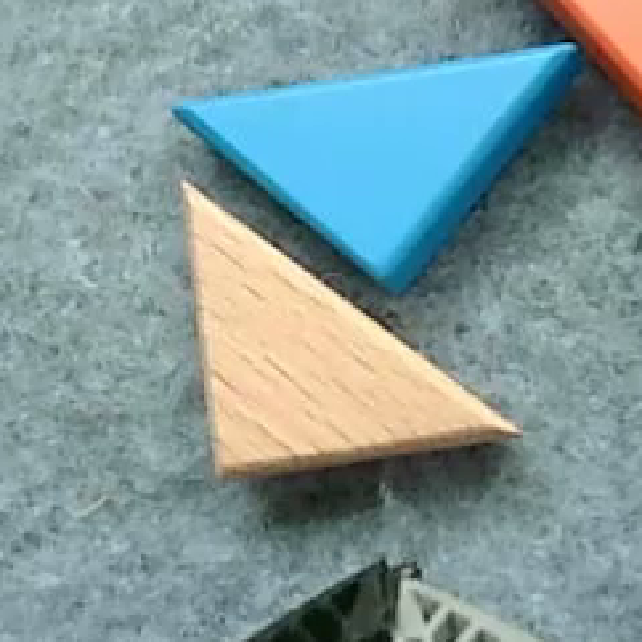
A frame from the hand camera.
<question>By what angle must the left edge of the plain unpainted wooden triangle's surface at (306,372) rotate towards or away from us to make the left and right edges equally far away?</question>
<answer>turn it towards us by 16 degrees</answer>
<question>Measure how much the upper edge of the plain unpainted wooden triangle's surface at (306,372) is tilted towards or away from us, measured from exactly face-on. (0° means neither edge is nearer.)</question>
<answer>away by 7 degrees</answer>
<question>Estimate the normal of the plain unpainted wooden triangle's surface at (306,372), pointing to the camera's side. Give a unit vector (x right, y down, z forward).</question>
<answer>[-0.25, -0.16, -0.95]</answer>
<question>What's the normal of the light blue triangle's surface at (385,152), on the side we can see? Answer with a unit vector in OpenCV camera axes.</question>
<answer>[-0.28, -0.18, -0.94]</answer>
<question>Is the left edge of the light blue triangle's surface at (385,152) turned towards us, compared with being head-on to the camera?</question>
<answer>no</answer>
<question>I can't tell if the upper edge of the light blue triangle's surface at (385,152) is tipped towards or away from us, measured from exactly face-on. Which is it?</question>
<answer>away</answer>
